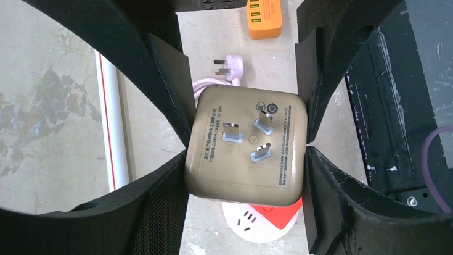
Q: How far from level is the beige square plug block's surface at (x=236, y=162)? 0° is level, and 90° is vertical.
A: 13°
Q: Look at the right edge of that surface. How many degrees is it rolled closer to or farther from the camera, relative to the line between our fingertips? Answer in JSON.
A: {"direction": "farther", "degrees": 3}
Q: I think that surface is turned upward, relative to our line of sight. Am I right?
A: Yes
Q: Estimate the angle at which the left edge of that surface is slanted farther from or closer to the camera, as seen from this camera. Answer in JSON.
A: {"direction": "farther", "degrees": 2}
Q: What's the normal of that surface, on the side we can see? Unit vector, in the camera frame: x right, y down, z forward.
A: [-0.07, -0.27, -0.96]
